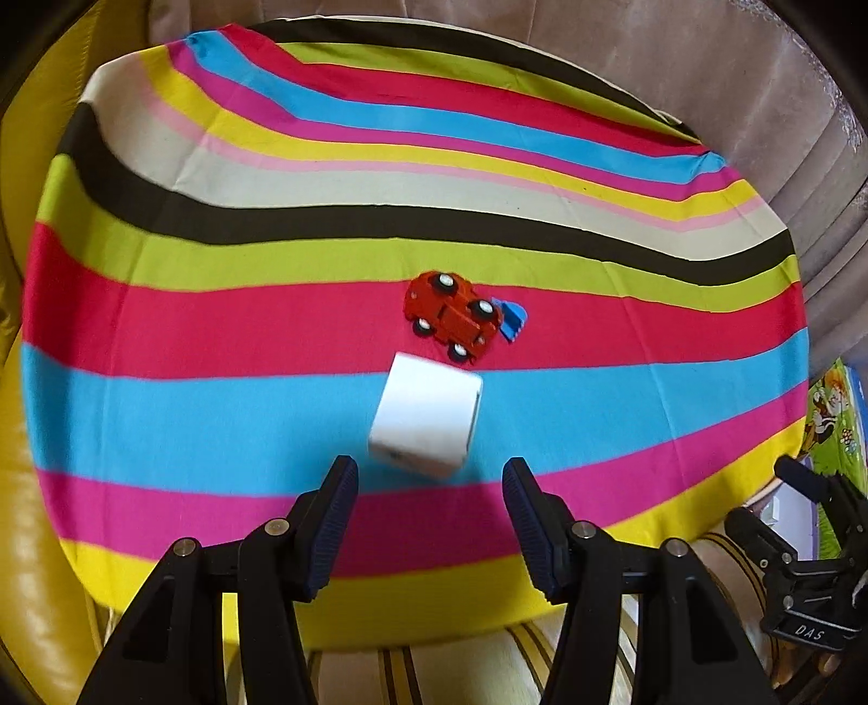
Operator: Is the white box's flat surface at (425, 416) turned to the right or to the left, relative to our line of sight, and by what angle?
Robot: right by 9 deg
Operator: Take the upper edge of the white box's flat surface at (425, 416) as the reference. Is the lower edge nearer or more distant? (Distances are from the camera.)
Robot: nearer
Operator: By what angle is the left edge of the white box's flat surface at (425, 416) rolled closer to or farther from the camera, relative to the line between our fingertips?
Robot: closer by 9 deg
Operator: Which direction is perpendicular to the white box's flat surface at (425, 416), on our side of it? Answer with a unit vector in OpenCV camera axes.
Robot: x=0.18, y=-0.46, z=-0.87
